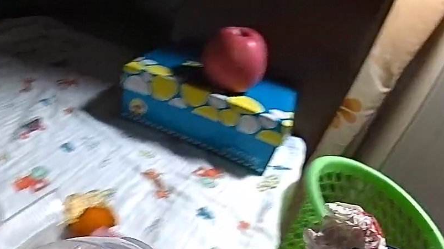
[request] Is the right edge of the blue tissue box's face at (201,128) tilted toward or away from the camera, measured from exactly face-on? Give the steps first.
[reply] Normal (right, down, forward): [-0.28, 0.48, -0.83]
Result: Toward the camera.
